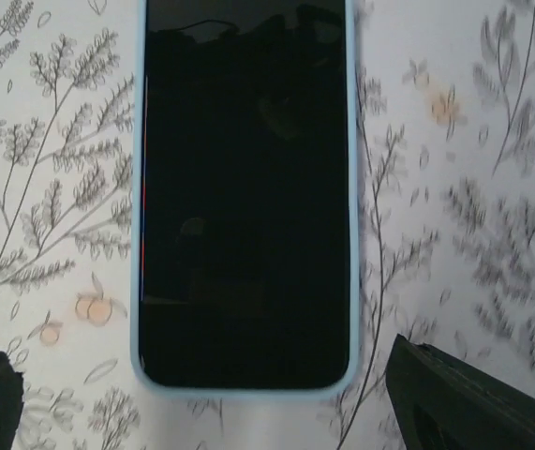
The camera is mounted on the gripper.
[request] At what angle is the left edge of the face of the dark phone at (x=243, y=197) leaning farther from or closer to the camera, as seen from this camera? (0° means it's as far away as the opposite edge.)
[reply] 4 degrees closer to the camera
